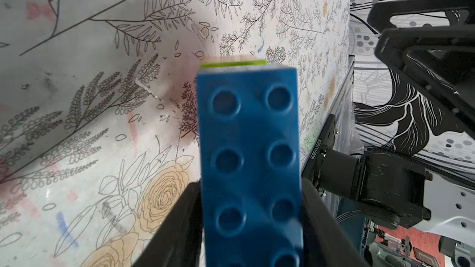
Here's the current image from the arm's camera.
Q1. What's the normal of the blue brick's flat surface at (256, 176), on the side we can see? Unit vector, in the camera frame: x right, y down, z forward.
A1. [0.08, 0.29, -0.95]

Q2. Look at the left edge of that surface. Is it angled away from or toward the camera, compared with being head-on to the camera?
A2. toward the camera

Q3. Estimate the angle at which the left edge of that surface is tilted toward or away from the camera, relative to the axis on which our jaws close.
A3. 6° toward the camera

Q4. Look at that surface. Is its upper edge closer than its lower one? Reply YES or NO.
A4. YES

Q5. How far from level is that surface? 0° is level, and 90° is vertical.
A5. 51°

